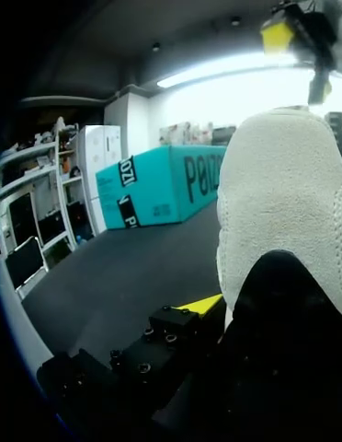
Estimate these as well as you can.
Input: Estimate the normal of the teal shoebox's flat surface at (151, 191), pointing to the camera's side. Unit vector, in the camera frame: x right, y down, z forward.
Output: [-0.51, 0.35, -0.78]
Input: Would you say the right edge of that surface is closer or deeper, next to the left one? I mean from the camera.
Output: Closer.
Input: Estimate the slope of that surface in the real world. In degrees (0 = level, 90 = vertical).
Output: 89°.
